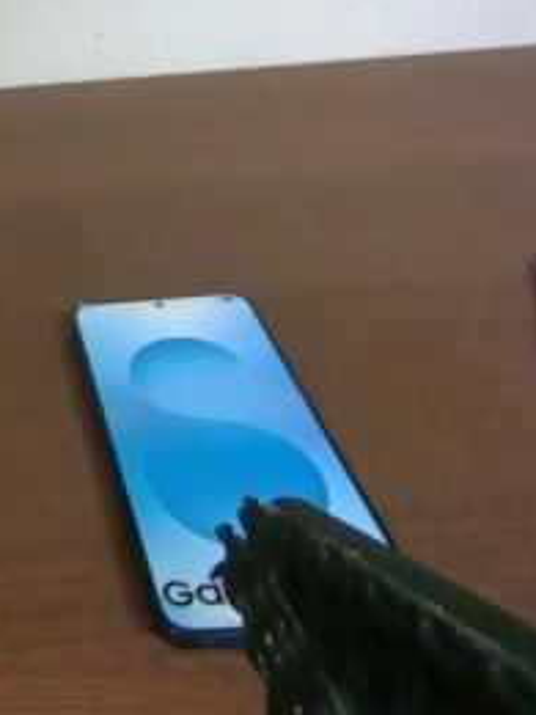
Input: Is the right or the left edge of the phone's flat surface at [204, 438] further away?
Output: the right edge
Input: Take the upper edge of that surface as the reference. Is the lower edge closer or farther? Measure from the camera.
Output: closer
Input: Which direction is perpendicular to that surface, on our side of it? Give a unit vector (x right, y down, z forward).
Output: (0.14, -0.77, -0.63)
